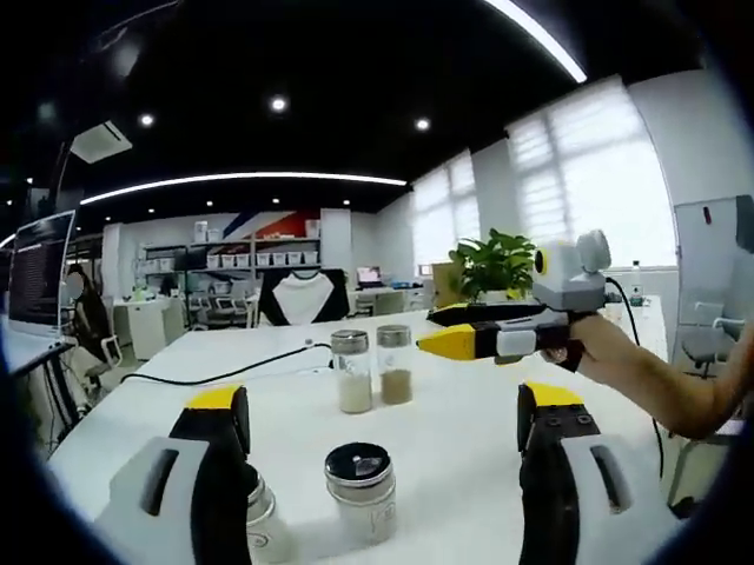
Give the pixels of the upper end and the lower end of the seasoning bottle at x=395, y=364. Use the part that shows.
x=392, y=325 and x=398, y=403
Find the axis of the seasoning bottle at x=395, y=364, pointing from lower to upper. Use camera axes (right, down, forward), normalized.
(-0.08, -1.00, -0.02)
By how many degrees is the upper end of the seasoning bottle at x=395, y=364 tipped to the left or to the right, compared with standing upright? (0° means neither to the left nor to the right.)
left by 2 deg
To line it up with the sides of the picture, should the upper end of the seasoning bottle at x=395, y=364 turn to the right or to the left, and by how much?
turn it right by 5 deg
